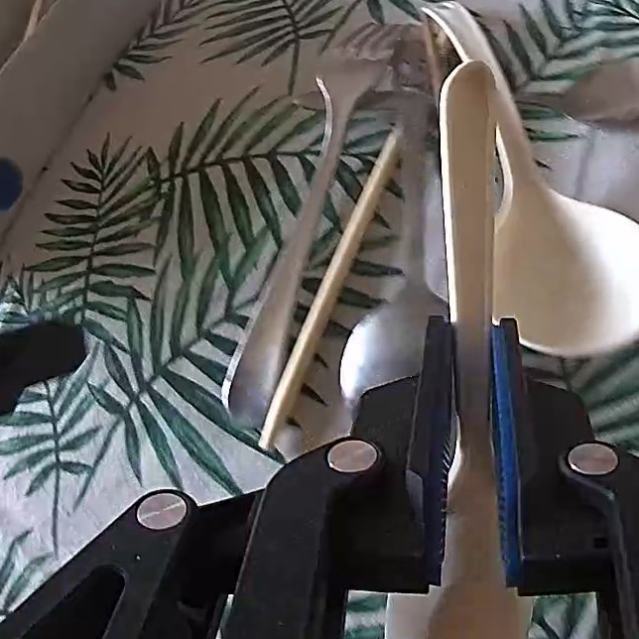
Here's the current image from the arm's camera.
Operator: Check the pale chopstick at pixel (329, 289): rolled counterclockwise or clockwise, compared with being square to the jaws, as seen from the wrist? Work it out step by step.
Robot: Ends: upper (400, 131); lower (263, 448)
Axis, lower to upper (right, down, forward): x=0.39, y=-0.90, z=0.22
Fingers: x=0.23, y=-0.45, z=0.86
Result: Clockwise
